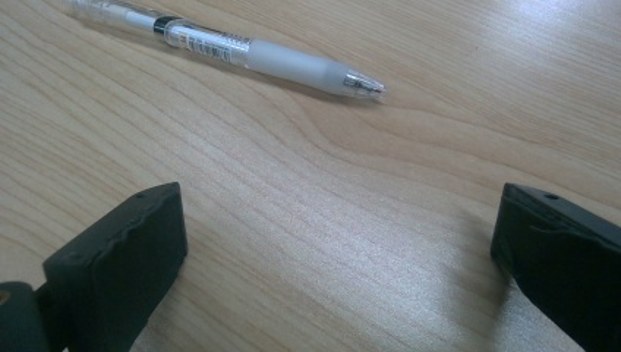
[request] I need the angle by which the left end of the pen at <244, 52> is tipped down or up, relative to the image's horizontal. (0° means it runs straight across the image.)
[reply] 16 degrees up
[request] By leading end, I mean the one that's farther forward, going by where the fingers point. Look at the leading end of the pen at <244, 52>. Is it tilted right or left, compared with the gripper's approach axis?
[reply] left
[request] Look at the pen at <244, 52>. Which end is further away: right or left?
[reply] left
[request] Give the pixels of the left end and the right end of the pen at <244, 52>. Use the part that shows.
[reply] <63, 1> and <384, 92>
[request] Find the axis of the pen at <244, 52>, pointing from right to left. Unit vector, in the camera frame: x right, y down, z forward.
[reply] (-0.93, -0.33, 0.18)
